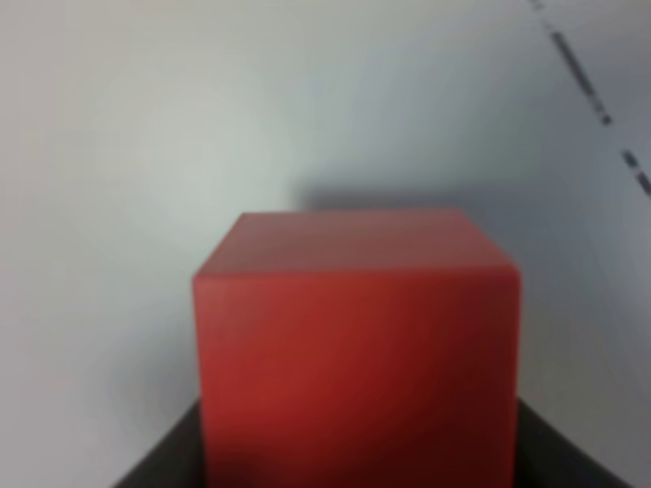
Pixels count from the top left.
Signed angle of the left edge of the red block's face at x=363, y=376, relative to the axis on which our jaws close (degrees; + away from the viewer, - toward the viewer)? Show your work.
Normal (right, down, forward): x=0.00, y=0.24, z=-0.97
Line between the fingertips: x=1.00, y=-0.01, z=0.00
Result: 0
